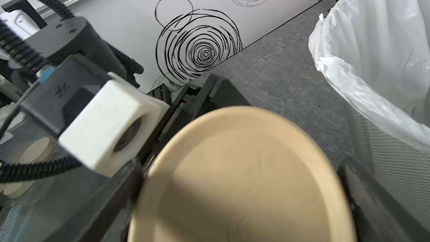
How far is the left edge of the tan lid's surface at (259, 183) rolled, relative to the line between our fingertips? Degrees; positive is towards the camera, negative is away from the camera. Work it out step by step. Normal (right, down, forward): (-0.24, -0.11, -0.96)
Line between the fingertips: (0.99, 0.03, -0.11)
Result: -8
